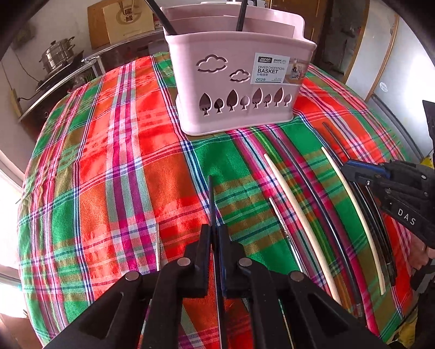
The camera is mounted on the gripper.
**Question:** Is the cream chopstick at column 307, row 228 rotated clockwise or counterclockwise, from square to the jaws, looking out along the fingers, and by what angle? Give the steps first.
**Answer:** Ends: upper column 264, row 153; lower column 338, row 305
Axis, lower to upper (right, down, forward): x=-0.37, y=-0.80, z=0.47
Fingers: x=-0.02, y=-0.20, z=0.98
Result: counterclockwise by 28°

